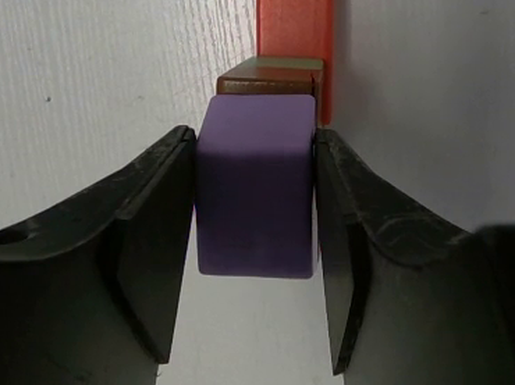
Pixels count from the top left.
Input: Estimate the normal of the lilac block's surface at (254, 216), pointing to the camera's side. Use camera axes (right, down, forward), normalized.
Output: (0.00, 0.37, -0.93)
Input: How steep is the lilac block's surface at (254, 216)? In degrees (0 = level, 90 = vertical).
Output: 9 degrees
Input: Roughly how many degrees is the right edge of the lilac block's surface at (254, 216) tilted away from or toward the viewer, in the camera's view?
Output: 0 degrees
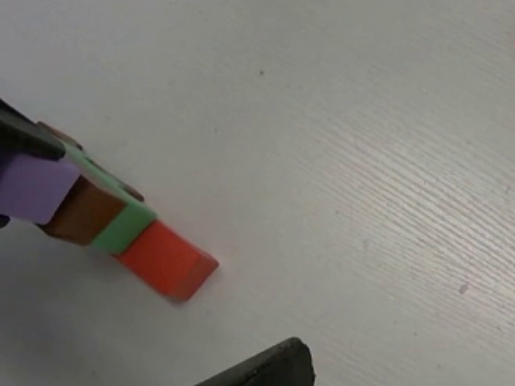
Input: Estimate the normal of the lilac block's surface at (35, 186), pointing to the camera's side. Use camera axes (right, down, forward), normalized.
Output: (0.56, 0.47, -0.68)
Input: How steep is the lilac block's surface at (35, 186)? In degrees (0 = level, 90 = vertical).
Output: 70 degrees
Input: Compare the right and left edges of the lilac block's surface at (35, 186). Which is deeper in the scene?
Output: right
